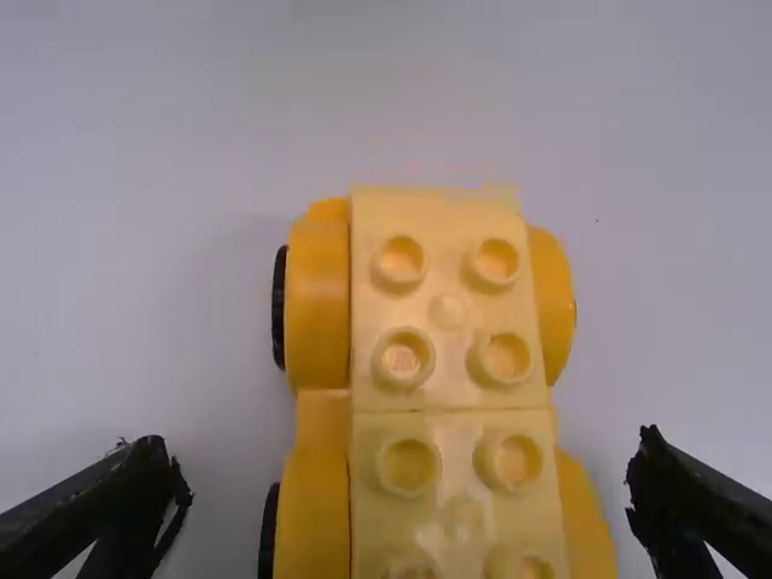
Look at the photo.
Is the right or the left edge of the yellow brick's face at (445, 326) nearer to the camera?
The left edge.
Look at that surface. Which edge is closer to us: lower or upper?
The lower edge.
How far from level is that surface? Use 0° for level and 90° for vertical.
1°.
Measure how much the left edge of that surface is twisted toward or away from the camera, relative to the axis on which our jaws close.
Toward the camera by 6°.
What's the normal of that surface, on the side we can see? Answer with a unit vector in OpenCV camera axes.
x=0.08, y=-0.33, z=-0.94
